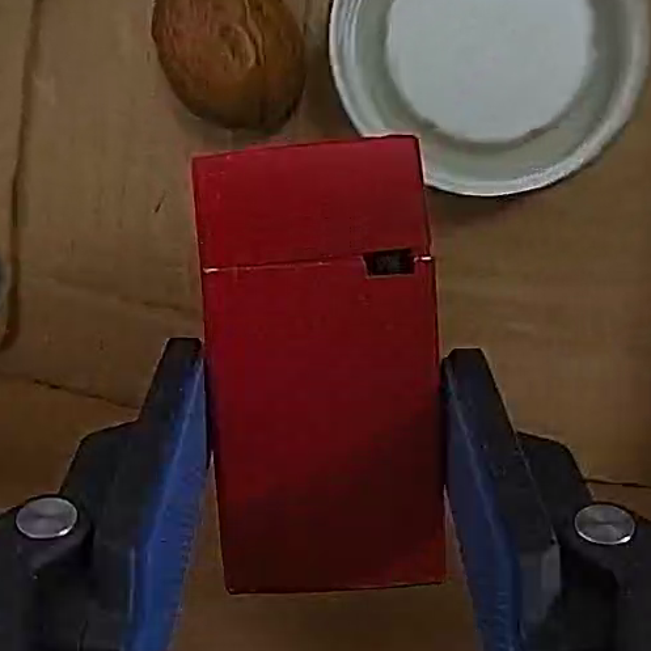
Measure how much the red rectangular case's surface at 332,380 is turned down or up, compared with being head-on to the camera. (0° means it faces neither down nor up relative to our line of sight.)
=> Down by 12 degrees.
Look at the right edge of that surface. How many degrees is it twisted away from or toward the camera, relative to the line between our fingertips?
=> Toward the camera by 3 degrees.
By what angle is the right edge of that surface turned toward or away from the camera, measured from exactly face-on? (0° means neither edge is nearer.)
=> Toward the camera by 2 degrees.
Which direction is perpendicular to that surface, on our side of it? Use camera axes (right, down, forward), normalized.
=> [-0.05, 0.14, -0.99]
